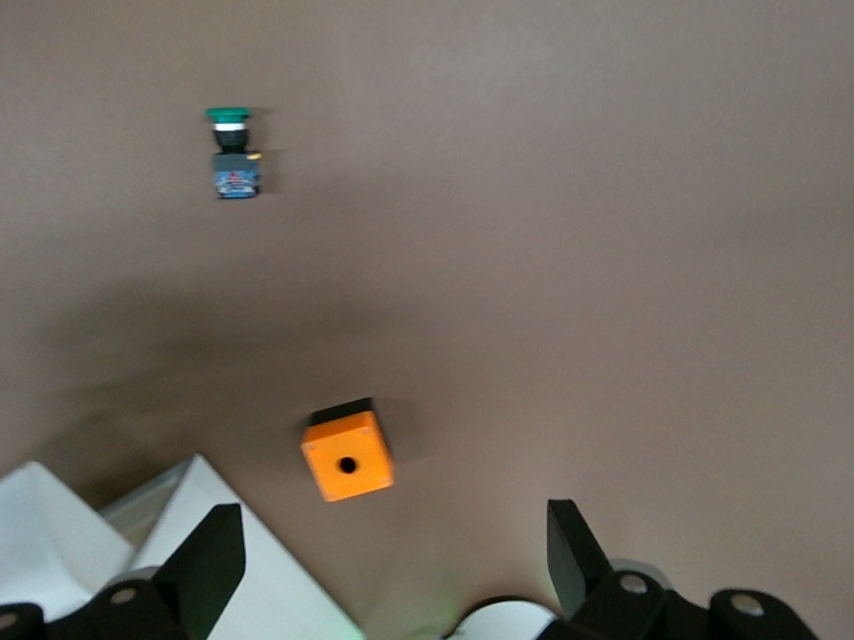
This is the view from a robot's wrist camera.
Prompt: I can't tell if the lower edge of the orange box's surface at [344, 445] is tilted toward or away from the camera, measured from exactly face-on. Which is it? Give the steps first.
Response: Normal (right, down, forward): x=0.06, y=0.33, z=-0.94
Result: Away from the camera.

